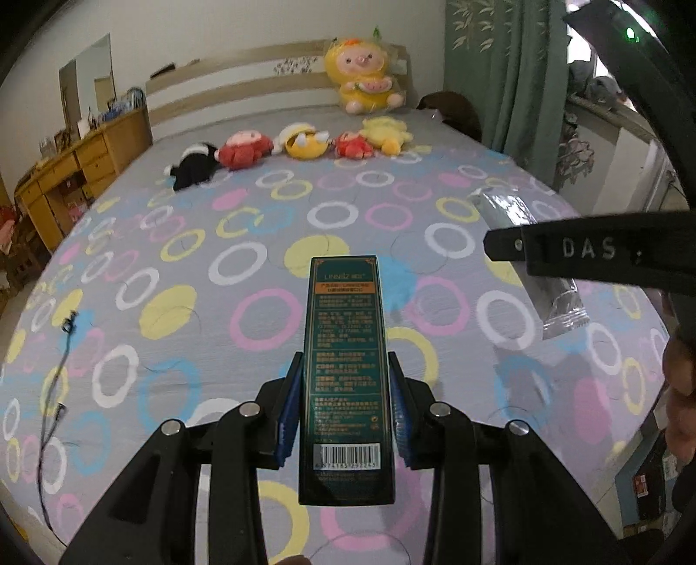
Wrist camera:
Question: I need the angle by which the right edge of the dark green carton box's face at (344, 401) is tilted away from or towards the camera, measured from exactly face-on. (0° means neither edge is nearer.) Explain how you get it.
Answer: Normal (right, down, forward): x=0.00, y=-0.61, z=-0.79
Result: 1° towards

